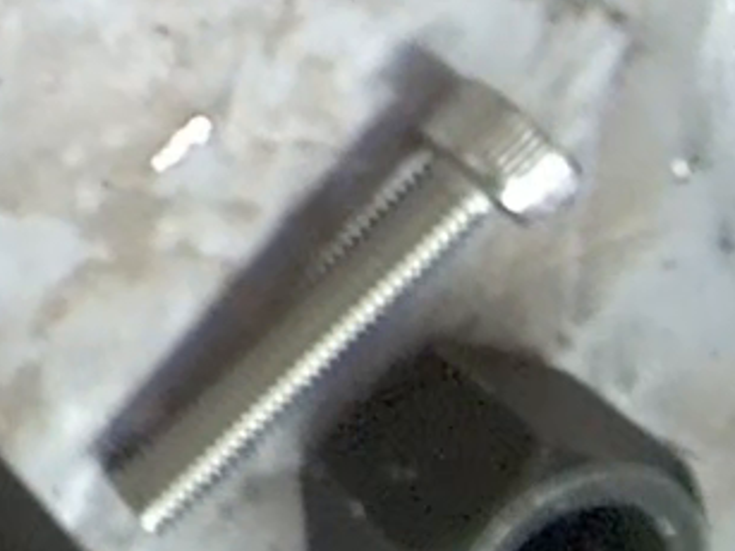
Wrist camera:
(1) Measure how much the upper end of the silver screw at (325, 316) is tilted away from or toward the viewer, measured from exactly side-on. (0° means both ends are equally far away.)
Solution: 3 degrees toward the viewer
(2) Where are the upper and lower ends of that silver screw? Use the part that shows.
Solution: (522, 112) and (134, 514)
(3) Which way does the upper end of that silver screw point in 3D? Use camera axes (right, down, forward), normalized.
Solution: [0.69, -0.72, -0.02]
